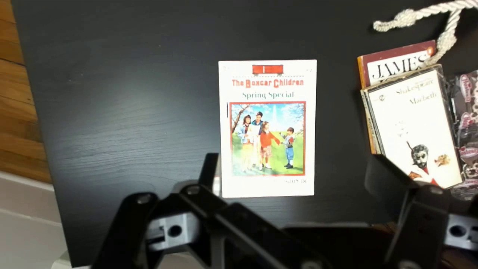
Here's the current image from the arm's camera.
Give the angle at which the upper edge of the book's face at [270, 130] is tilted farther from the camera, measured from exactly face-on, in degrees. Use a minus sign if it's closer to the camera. -7
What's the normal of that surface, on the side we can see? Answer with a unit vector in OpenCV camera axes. (0.03, 0.13, -0.99)
